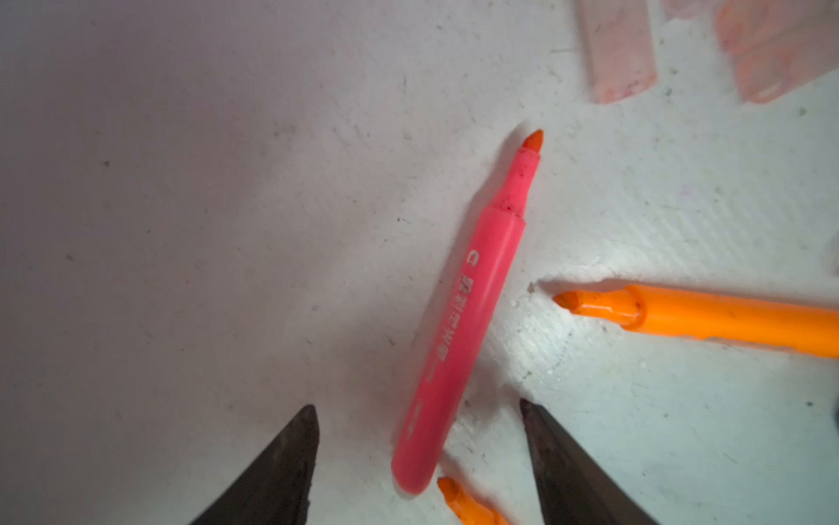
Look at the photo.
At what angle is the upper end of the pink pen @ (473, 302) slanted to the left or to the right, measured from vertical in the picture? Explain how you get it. Ends: upper (537, 129); lower (404, 490)
Result: 20° to the right
